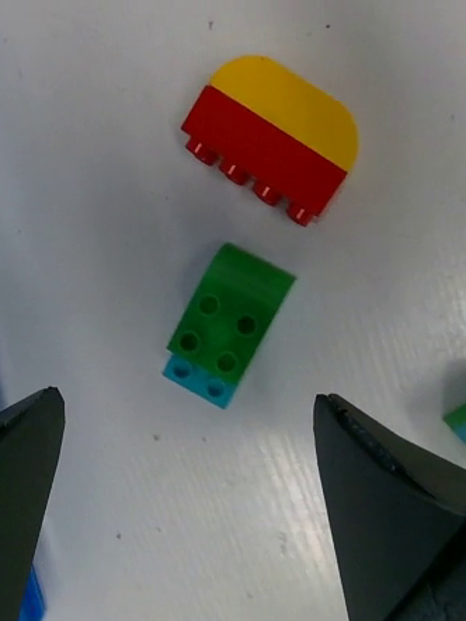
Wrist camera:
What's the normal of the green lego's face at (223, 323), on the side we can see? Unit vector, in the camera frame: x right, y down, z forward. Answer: x=-0.13, y=0.05, z=-0.99
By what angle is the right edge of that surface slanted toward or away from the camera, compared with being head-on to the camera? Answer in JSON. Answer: {"direction": "toward", "degrees": 8}
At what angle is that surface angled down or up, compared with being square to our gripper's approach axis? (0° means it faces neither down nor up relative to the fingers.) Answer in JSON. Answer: {"direction": "up", "degrees": 45}
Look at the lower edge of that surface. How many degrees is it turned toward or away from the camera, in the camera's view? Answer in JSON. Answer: {"direction": "away", "degrees": 4}
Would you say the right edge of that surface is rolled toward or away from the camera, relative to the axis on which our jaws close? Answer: Toward.
